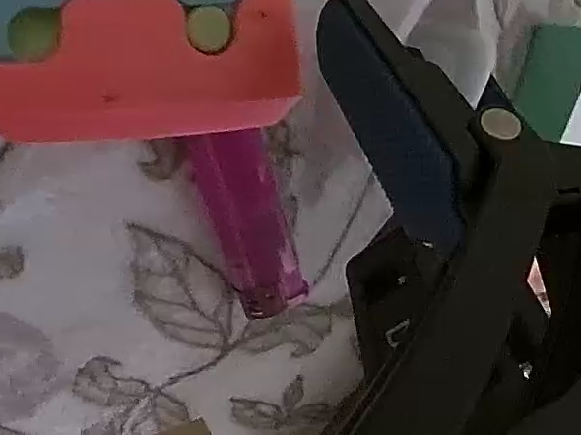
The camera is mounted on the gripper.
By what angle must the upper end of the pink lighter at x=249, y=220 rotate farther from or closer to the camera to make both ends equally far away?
Turn it 34° farther from the camera
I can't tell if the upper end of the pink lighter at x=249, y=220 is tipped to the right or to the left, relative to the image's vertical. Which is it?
To the left
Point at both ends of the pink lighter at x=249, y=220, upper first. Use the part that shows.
x=219, y=125 and x=278, y=313
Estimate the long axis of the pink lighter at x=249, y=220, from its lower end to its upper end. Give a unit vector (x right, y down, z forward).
x=-0.24, y=-0.79, z=-0.56
